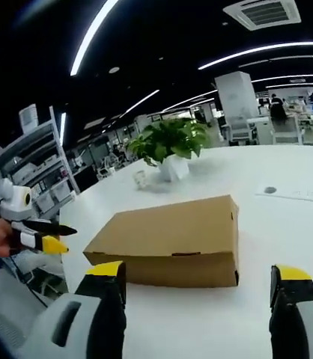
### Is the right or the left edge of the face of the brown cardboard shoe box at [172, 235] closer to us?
The right edge.

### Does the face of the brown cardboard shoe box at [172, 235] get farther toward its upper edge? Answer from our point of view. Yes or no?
Yes.

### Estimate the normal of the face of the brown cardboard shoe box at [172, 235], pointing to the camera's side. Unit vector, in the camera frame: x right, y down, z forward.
[-0.34, -0.91, -0.25]

